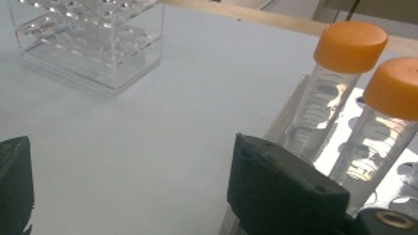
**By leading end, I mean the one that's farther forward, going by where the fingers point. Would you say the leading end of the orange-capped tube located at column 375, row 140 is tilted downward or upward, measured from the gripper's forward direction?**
Down

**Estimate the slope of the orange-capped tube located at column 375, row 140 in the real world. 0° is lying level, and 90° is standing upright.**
77 deg

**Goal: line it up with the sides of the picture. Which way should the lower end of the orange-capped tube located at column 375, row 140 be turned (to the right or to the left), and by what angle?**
Turn it right by 22 deg

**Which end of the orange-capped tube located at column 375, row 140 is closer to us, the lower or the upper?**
Upper

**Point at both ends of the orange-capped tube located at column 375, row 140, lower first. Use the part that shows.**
column 347, row 212 and column 408, row 58

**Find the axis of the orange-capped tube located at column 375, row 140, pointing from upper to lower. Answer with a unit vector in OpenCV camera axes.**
x=0.08, y=0.78, z=0.62

